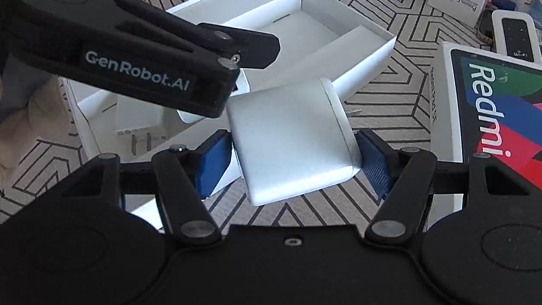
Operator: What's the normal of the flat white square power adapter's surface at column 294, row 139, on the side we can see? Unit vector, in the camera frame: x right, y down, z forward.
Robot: [-0.01, -0.34, -0.94]
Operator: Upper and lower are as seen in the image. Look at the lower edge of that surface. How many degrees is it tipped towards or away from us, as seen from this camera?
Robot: 22 deg towards us
